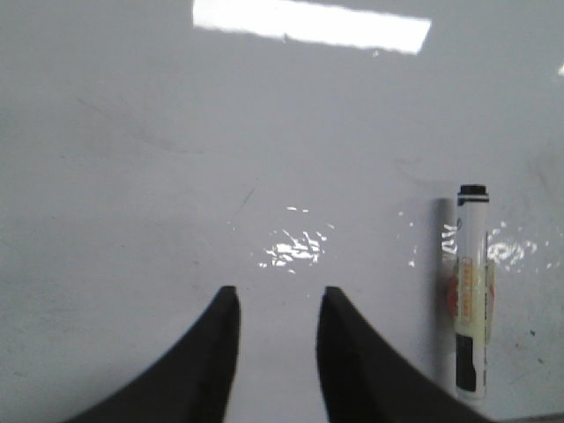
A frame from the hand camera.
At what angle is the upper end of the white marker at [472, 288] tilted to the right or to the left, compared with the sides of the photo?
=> to the right by 1°
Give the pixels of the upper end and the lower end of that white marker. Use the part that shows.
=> [474, 185] and [470, 400]
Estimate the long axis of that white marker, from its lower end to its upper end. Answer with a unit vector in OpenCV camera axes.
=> (0.05, -1.00, 0.03)
